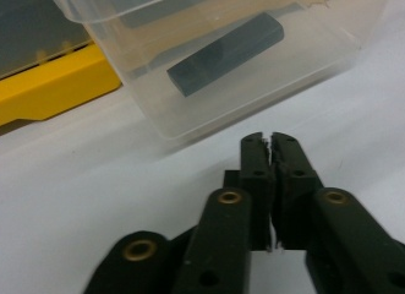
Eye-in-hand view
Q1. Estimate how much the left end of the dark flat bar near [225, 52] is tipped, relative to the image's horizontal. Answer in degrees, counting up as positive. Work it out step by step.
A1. Ends: left [173, 83]; right [279, 20]
Result: -31

